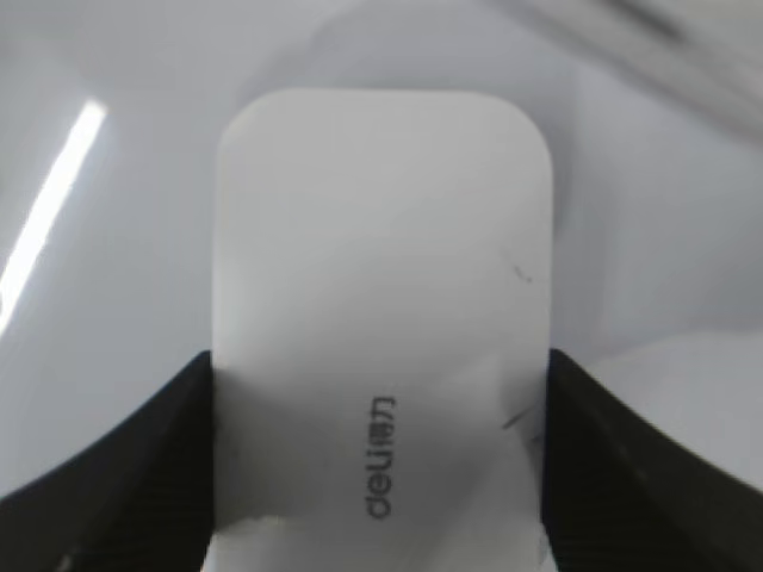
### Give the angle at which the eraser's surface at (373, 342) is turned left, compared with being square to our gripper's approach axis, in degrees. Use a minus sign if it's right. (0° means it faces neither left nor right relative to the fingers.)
2

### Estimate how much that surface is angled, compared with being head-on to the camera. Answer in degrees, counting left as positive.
1

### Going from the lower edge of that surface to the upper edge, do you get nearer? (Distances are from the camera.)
Yes

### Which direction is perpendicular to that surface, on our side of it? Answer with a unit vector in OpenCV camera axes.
(0.00, 0.07, -1.00)

